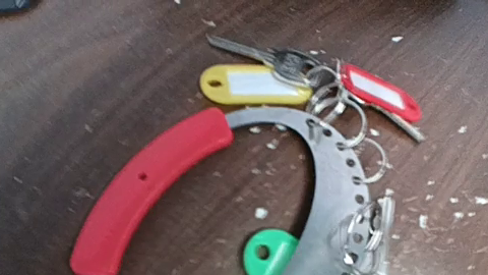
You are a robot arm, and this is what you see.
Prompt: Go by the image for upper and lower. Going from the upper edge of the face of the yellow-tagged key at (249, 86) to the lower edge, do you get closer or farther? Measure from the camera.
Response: closer

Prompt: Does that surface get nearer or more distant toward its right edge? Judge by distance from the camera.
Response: more distant

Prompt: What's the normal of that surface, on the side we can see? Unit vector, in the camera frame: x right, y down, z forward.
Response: x=0.14, y=-0.49, z=-0.86

